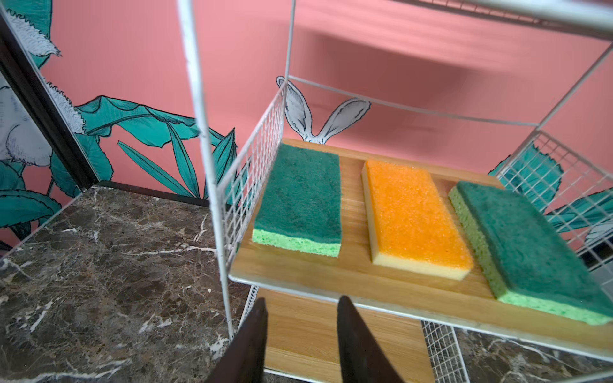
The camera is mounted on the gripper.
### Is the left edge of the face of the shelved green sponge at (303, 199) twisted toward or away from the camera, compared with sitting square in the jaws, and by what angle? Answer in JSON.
{"direction": "toward", "degrees": 6}

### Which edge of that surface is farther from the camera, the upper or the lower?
the upper edge

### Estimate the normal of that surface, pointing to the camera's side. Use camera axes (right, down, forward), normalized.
x=0.13, y=-0.72, z=-0.68

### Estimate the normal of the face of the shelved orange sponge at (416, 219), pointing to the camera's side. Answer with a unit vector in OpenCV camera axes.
x=0.10, y=-0.73, z=-0.68

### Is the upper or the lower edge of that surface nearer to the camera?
the lower edge

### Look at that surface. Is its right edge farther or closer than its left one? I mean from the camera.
farther

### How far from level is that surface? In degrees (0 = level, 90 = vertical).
3 deg

